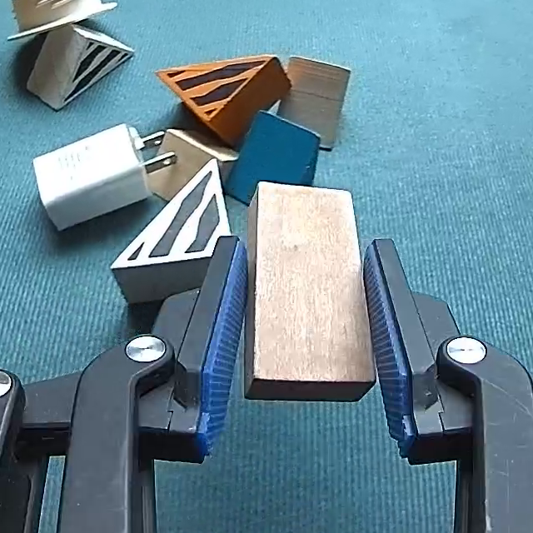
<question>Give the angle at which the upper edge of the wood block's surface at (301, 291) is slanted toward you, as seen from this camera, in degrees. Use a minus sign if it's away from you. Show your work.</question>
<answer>Normal (right, down, forward): x=0.18, y=-0.60, z=-0.78
Result: -35</answer>
